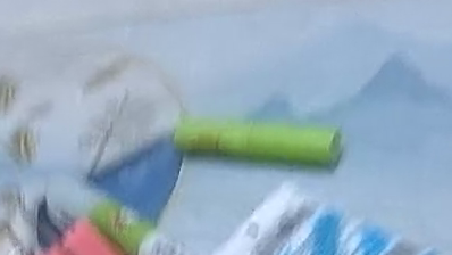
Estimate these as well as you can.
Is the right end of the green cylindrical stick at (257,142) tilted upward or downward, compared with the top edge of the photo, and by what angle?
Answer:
5° downward
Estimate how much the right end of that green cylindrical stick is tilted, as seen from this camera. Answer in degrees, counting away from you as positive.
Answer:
-24
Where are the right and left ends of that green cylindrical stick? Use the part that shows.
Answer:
(342,150) and (172,135)
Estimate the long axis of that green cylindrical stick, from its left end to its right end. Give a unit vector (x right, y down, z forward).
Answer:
x=0.90, y=0.07, z=-0.44
